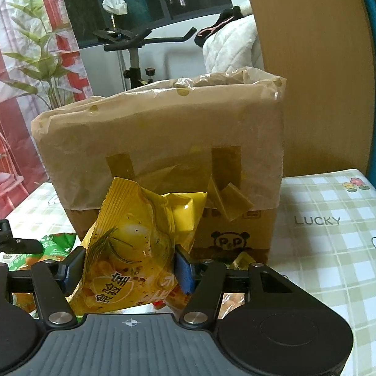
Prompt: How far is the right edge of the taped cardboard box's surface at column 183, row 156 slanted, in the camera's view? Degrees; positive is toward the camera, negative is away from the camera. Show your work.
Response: Normal (right, down, forward): x=-0.13, y=0.55, z=-0.82
Result: 9

